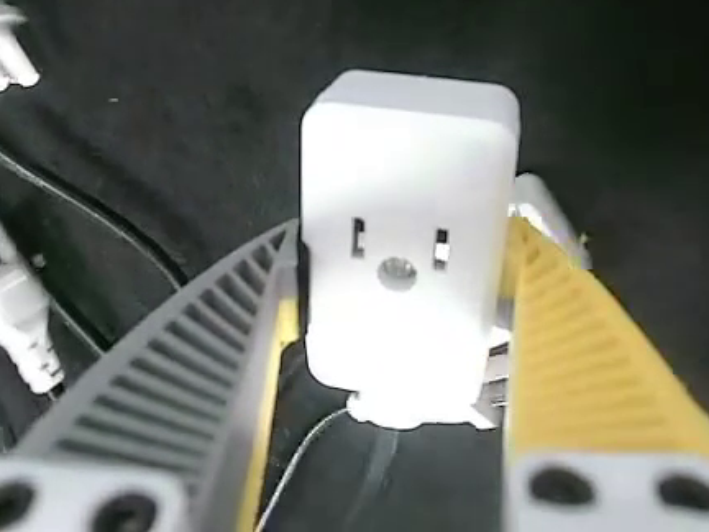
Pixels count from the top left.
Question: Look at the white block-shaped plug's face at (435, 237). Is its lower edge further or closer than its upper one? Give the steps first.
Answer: Normal (right, down, forward): x=-0.20, y=0.49, z=-0.85
Result: further

